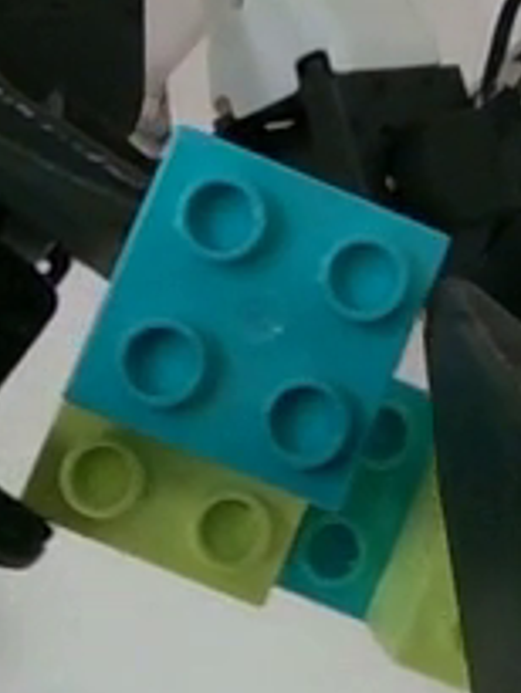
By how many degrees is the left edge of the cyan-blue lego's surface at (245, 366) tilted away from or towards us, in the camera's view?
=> Towards by 6 degrees
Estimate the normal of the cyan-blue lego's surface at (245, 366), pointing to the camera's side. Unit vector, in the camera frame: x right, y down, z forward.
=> [0.12, 0.12, -0.99]
